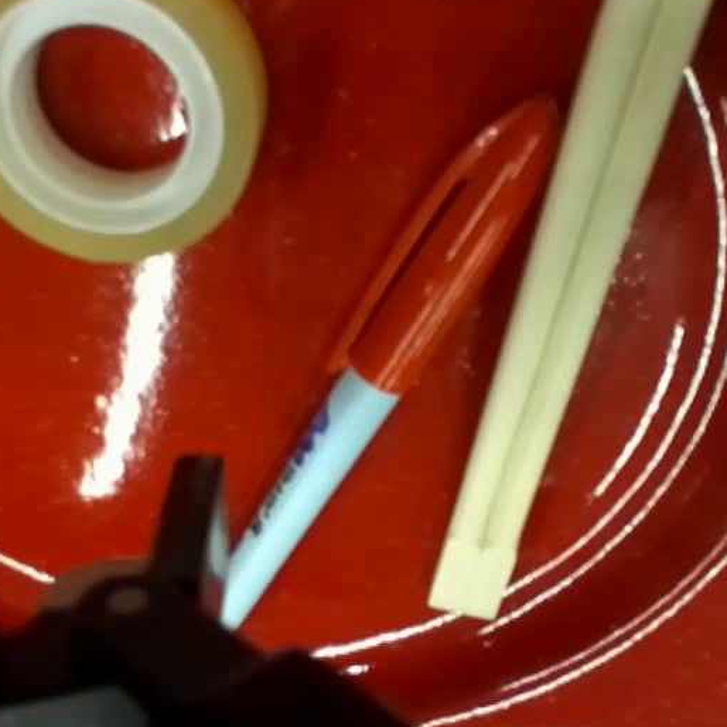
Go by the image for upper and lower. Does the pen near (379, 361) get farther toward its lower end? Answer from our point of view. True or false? True.
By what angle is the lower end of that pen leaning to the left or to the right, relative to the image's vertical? 31 degrees left.
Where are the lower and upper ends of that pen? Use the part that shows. (221, 622) and (540, 93)
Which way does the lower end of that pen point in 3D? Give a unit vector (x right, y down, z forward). x=-0.46, y=0.78, z=0.42
